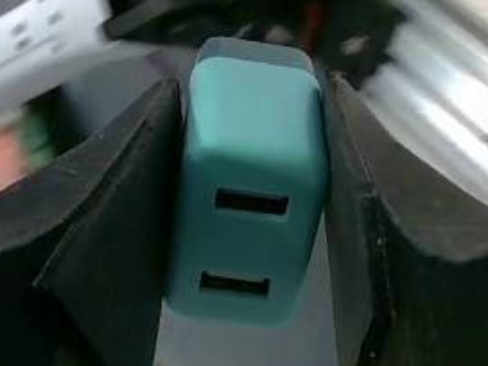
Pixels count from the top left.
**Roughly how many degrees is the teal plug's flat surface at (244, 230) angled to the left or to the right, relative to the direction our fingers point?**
right by 2°

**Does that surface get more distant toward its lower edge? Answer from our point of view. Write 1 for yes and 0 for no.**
1

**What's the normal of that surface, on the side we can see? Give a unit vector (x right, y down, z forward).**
(-0.02, 0.57, -0.82)

